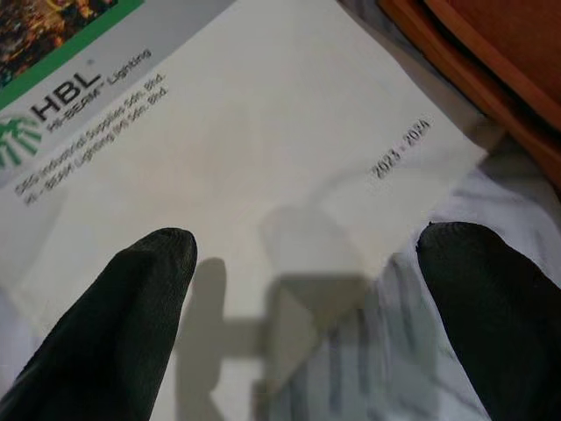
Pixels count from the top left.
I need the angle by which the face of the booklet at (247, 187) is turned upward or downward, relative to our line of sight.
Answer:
upward by 16 degrees
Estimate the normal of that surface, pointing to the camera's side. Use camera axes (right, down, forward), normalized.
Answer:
(0.03, -0.22, -0.98)
